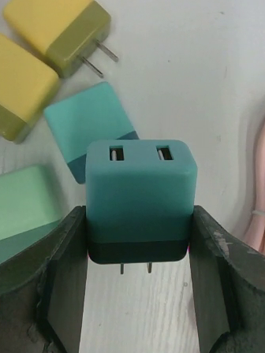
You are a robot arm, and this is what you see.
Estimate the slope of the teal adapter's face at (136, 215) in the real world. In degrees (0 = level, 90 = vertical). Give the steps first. Normal (right, down, forward): (0.07, 0.45, -0.89)
Up: (0.15, -0.01, -0.99)
Result: 28 deg.
